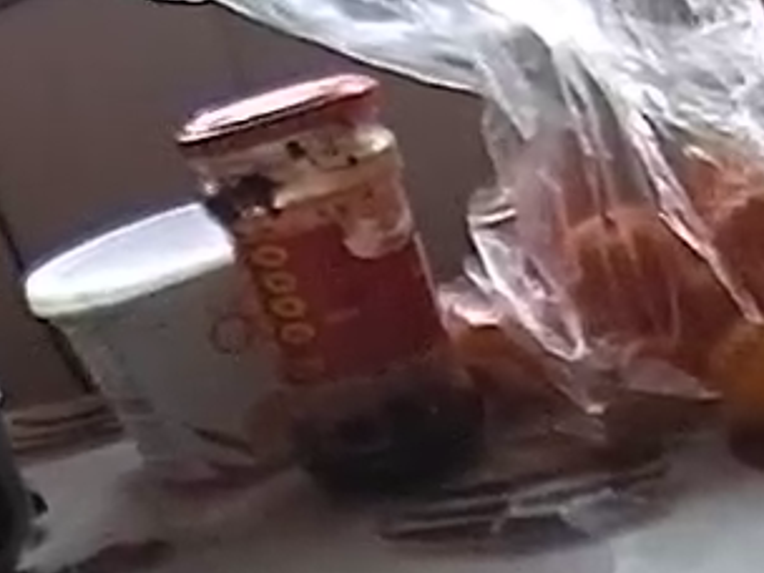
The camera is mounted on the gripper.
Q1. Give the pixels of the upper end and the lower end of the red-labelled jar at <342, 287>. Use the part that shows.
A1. <274, 88> and <405, 489>

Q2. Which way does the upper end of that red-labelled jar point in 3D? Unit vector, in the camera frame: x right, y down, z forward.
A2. [-0.26, -0.93, -0.25]

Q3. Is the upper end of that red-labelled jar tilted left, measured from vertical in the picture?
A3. yes

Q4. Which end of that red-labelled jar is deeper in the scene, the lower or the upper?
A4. lower

